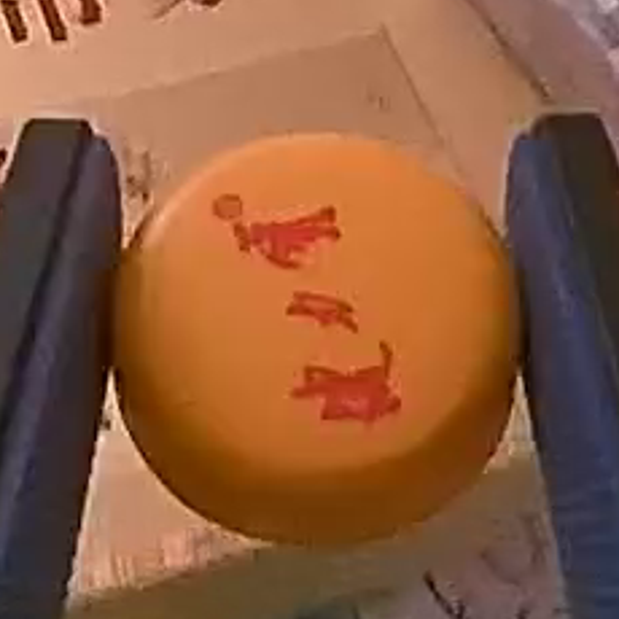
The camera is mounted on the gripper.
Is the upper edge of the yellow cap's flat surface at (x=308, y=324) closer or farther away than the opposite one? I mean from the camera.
Farther away.
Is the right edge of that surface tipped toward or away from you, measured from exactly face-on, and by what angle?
Away by 1°.
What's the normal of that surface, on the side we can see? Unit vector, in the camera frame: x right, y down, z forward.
(0.02, -0.43, -0.90)
